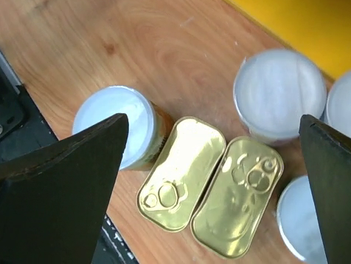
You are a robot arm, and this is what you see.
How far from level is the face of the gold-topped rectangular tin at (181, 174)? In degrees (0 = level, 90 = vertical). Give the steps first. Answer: Normal (right, down, forward): x=-0.27, y=-0.11, z=-0.96
Up: x=-0.31, y=-0.11, z=-0.94
Result: 2 degrees
